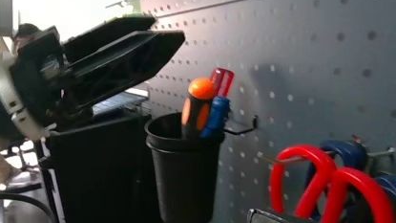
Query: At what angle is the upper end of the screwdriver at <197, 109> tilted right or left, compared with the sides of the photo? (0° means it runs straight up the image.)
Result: 14 deg right.
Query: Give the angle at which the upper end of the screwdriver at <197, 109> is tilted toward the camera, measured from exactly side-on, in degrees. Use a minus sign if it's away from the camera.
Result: 21
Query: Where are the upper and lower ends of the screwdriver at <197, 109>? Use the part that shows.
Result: <205, 77> and <189, 139>
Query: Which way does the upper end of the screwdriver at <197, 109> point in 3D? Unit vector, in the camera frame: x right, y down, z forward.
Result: (0.21, -0.91, -0.36)
